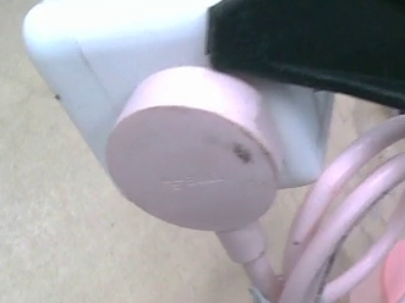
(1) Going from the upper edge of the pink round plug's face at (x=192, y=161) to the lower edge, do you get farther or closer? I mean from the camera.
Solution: farther
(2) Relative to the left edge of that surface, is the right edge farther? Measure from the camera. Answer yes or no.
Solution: no
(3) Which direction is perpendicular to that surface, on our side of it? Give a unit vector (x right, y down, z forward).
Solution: x=-0.28, y=0.60, z=-0.75
